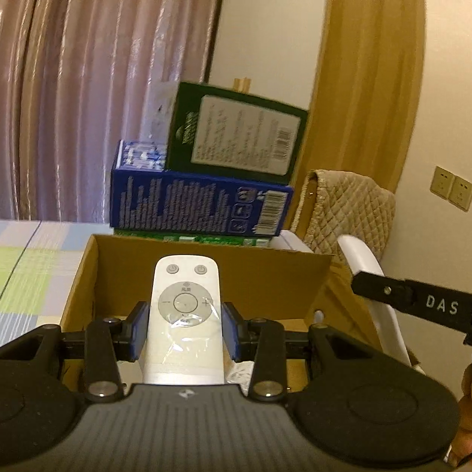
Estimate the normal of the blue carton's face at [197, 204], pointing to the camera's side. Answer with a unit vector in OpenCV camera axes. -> [0.33, 0.49, -0.80]
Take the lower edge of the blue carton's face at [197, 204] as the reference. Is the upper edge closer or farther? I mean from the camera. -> closer
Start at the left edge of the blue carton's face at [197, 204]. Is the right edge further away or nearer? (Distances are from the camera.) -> further away
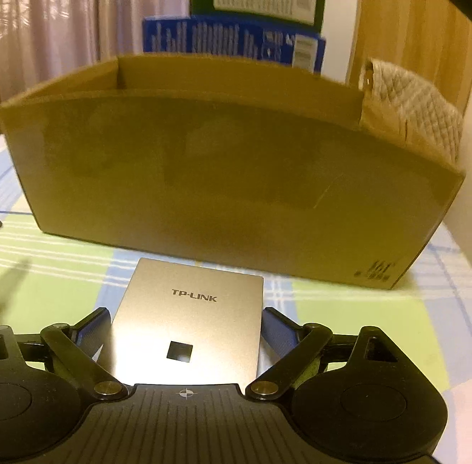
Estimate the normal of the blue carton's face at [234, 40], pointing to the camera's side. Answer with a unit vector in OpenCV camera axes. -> [0.00, 0.68, -0.73]
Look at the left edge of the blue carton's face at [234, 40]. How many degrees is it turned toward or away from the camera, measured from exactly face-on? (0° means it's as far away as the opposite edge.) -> 2° toward
